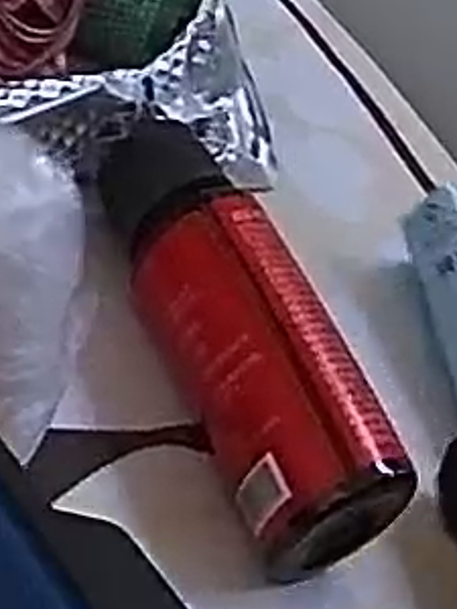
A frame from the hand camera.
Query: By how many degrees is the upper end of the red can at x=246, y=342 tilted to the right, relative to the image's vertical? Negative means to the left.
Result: -27
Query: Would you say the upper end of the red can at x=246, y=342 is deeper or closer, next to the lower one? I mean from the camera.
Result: Deeper
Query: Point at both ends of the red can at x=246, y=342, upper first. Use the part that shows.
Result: x=131, y=133 and x=345, y=557
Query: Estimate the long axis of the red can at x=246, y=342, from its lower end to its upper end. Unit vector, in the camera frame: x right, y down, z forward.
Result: [-0.46, -0.76, 0.46]
